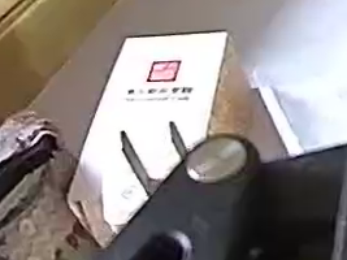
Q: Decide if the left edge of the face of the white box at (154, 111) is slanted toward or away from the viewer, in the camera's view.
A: away
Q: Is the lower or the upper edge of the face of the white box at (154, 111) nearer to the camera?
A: lower
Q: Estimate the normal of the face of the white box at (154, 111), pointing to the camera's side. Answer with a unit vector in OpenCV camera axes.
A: x=-0.32, y=-0.71, z=-0.63
